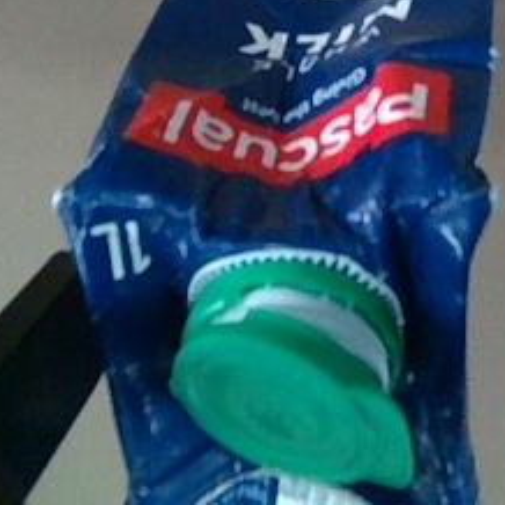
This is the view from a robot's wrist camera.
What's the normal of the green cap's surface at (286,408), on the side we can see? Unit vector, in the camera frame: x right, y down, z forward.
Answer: [-0.38, 0.71, -0.60]
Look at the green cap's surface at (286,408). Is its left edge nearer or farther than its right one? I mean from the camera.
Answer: Farther
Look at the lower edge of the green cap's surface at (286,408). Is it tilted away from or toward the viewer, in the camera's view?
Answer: Away
